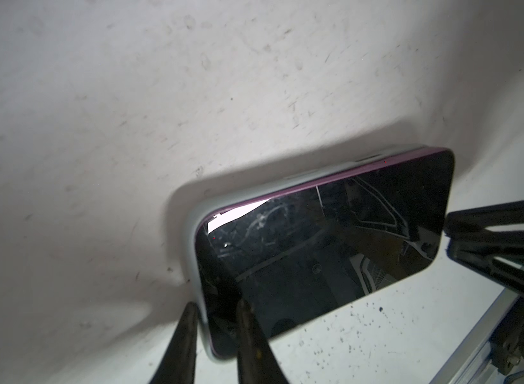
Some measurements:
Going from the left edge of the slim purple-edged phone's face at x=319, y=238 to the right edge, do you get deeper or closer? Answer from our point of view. Deeper.
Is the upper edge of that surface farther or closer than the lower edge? Closer.
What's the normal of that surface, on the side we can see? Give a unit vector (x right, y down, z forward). (0.47, 0.23, -0.85)
